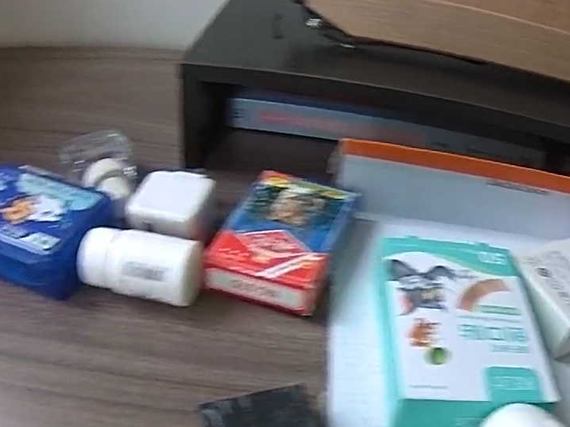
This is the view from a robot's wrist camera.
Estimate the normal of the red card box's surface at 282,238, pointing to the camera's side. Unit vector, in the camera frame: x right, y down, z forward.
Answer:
[0.03, -0.80, -0.61]
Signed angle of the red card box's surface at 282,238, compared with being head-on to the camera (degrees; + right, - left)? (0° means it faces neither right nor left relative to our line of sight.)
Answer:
2
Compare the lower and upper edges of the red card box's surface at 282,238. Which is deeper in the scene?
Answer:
upper
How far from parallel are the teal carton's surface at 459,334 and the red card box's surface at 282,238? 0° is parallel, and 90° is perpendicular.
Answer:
1 degree
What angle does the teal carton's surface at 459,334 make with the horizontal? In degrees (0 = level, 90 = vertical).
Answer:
1 degree
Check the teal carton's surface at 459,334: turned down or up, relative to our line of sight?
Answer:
up
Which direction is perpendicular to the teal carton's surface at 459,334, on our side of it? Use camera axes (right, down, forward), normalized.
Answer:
[0.05, -0.79, -0.61]
